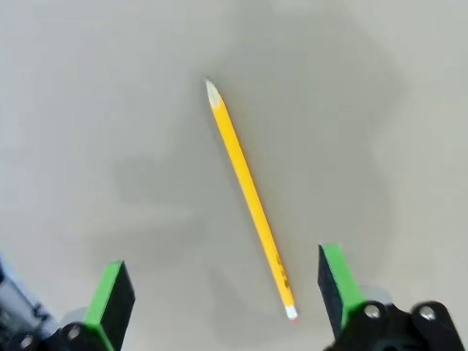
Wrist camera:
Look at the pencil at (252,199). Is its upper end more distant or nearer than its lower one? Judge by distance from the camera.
nearer
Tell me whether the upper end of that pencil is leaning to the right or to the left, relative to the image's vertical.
left
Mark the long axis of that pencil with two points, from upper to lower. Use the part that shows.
(207,79) and (295,319)
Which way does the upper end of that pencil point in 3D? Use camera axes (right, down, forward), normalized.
x=-0.33, y=-0.87, z=-0.35
